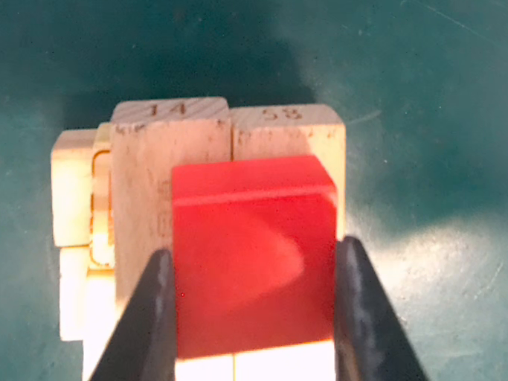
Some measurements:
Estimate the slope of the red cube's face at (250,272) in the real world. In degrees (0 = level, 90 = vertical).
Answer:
5 deg.
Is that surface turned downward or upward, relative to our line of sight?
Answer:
Downward.
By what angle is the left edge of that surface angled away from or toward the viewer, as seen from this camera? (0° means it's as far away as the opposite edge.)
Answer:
8 deg toward the viewer.
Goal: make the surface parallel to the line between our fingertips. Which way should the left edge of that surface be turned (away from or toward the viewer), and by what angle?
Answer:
Turn it 6 deg away from the viewer.
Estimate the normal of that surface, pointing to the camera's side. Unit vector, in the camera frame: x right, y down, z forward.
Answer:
x=0.12, y=0.37, z=-0.92
